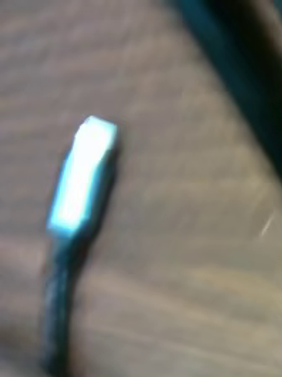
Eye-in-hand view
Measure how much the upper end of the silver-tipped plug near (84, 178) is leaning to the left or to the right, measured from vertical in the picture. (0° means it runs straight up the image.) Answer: 16° right
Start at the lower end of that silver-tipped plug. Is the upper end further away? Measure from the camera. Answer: no
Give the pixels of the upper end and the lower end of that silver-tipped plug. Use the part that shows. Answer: (102, 119) and (67, 239)
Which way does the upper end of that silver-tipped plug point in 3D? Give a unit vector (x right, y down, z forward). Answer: [0.28, -0.89, -0.37]
